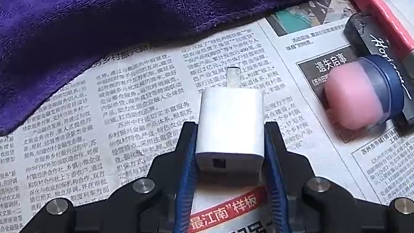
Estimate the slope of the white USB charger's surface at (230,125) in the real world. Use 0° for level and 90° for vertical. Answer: 6°
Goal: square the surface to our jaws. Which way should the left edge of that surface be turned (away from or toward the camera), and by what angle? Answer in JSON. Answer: {"turn": "toward", "degrees": 2}
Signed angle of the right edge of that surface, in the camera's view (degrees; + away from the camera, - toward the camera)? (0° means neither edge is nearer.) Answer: -1
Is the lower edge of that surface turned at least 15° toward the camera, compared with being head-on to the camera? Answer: Yes
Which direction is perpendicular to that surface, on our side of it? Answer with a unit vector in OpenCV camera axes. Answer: x=-0.09, y=-0.47, z=-0.88
